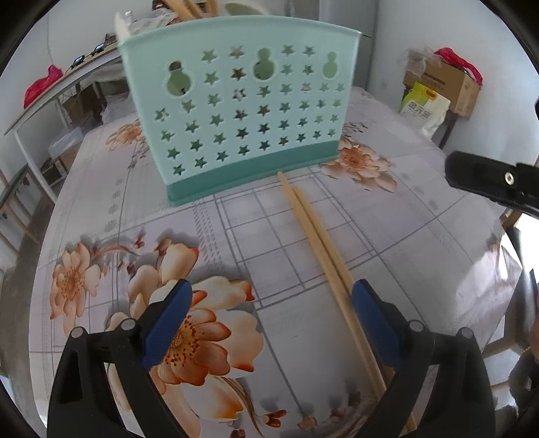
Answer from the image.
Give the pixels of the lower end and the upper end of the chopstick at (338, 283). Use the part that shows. (382, 398) and (283, 169)
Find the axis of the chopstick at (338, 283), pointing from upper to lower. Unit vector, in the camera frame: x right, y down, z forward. [0.26, 0.74, -0.62]
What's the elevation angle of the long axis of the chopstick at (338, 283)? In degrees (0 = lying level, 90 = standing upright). 0°.
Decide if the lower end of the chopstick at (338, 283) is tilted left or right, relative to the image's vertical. Right.
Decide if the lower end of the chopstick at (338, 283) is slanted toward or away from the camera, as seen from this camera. Toward.
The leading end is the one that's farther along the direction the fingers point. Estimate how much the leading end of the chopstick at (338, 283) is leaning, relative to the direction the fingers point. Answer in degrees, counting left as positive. 18
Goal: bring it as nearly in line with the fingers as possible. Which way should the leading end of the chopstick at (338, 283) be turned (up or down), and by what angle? Turn it down by 37°.
